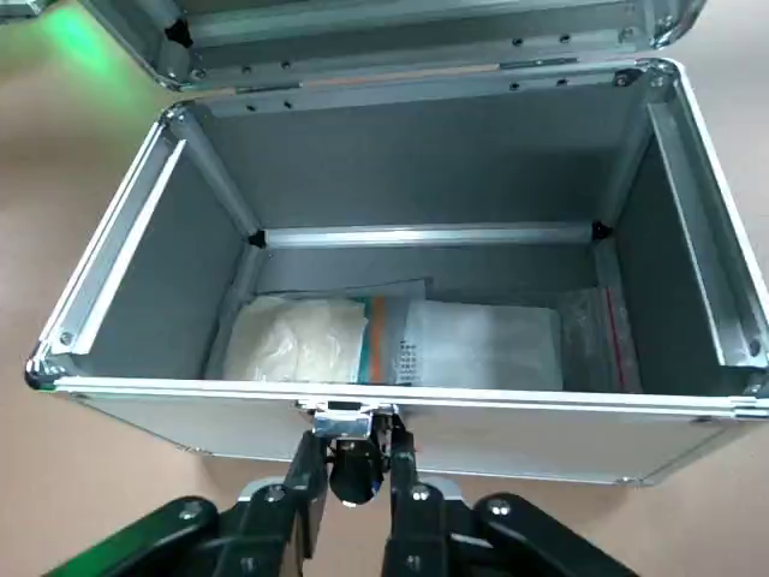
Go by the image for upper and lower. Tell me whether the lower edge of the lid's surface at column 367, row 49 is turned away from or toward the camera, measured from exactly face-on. toward the camera
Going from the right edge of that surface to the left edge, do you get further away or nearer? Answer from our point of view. further away
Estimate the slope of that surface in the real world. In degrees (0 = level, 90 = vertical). 24 degrees
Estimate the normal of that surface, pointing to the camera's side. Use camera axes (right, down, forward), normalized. [-0.17, -0.11, -0.98]
